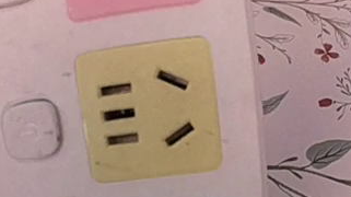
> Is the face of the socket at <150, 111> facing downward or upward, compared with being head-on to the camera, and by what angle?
downward by 4 degrees
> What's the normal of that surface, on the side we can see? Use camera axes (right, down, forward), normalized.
[-0.04, 0.03, -1.00]
